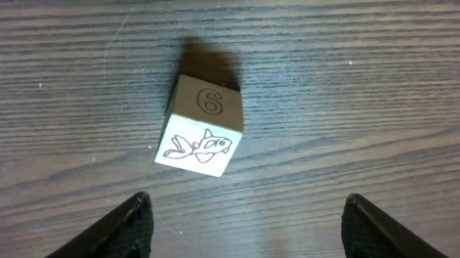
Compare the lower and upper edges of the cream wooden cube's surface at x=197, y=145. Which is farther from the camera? lower
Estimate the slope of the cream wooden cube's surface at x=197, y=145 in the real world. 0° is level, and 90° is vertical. 2 deg
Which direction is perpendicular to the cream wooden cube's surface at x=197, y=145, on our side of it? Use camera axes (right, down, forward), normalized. [0.05, 0.68, -0.74]
